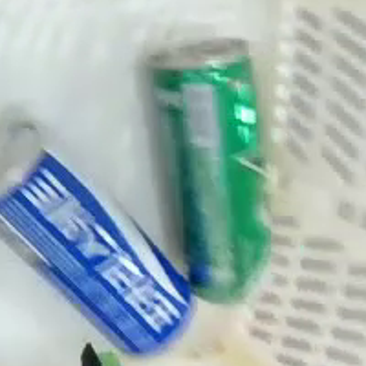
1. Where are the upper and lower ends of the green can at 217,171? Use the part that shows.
197,41 and 230,301
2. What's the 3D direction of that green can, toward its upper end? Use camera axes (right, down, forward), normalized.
(-0.13, -0.93, -0.35)
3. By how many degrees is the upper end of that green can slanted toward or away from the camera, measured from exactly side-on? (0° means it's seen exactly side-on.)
21 degrees toward the camera
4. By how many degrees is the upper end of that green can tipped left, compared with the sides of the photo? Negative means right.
7
